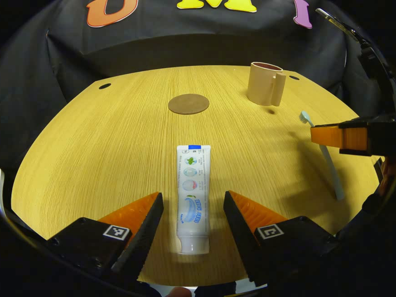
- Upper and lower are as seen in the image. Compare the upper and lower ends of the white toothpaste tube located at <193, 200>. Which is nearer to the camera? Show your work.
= Ends: lower <193, 254>; upper <193, 145>
Axis, upper to lower (right, down, forward): x=0.01, y=0.81, z=-0.59
Result: The lower end
